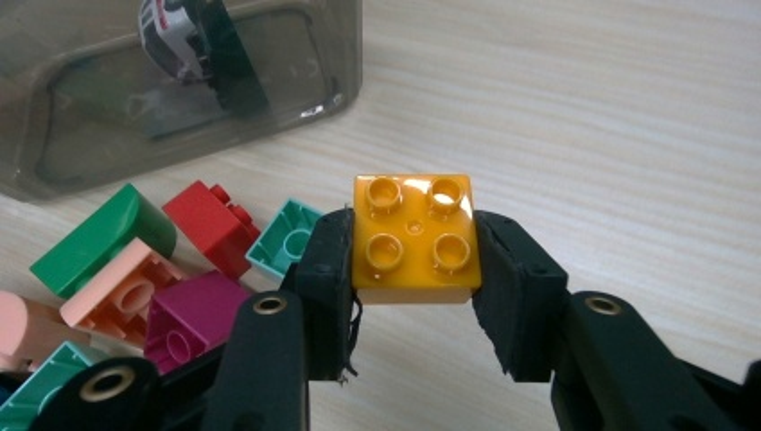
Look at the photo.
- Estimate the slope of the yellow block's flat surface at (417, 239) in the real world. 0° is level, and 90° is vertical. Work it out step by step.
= Normal (right, down, forward): (-0.03, -0.46, -0.89)
Up: (-0.05, -0.49, -0.87)
Result: 3°
